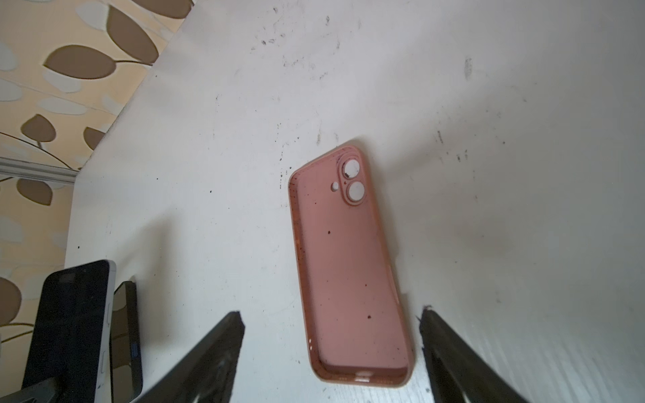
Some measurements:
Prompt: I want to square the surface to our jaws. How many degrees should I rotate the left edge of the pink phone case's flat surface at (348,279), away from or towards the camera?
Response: turn it towards the camera by 32°

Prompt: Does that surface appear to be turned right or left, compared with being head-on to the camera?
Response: left

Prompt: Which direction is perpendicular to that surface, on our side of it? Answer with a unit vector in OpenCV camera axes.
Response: (-0.55, -0.14, -0.82)

